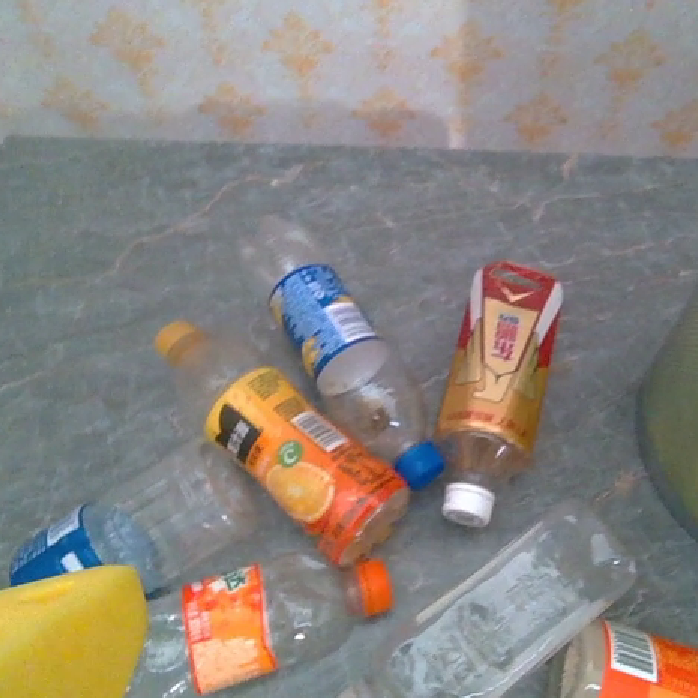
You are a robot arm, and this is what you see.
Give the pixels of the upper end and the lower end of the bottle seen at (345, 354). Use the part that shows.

(259, 220) and (427, 484)

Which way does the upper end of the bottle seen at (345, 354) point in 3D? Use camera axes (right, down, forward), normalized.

(-0.49, -0.77, 0.41)

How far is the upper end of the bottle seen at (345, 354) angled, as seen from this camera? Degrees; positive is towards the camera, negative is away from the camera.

-26

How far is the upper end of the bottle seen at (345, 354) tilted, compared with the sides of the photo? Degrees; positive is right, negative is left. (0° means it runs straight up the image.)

-32

